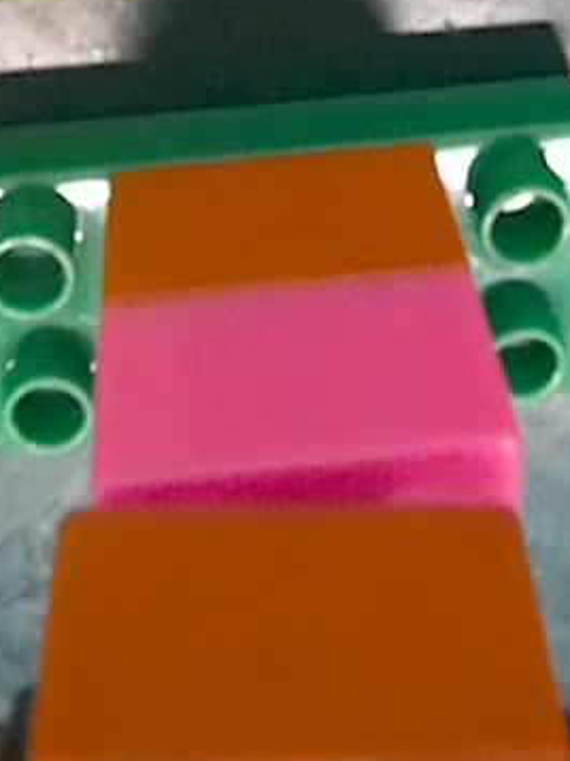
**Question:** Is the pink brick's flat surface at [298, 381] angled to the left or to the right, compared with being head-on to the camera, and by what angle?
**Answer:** 1 degree to the left

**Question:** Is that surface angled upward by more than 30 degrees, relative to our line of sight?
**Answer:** yep

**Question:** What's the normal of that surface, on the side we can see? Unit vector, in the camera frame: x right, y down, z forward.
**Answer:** (-0.01, -0.73, -0.68)

